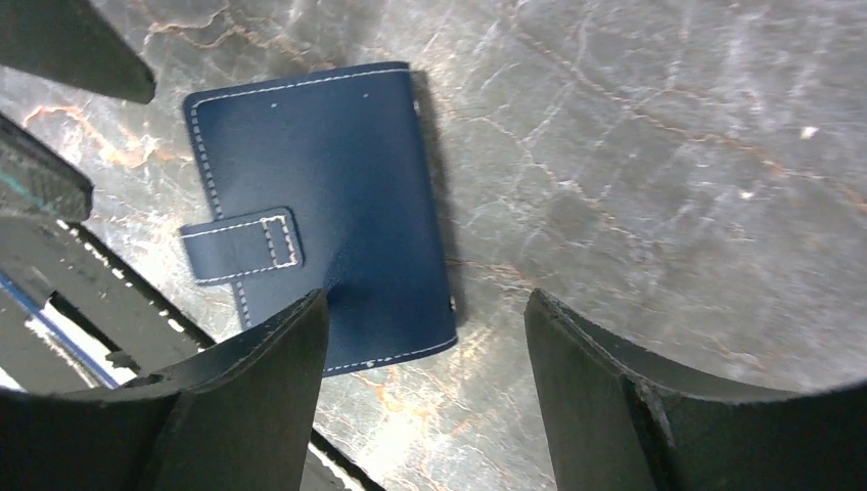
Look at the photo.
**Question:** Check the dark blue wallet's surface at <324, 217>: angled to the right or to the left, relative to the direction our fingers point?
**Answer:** right

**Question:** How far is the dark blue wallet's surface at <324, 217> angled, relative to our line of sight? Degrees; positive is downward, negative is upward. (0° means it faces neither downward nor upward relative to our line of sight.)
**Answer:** 4

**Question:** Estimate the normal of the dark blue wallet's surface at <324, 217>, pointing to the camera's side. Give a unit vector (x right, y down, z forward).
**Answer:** (0.12, 0.13, -0.98)

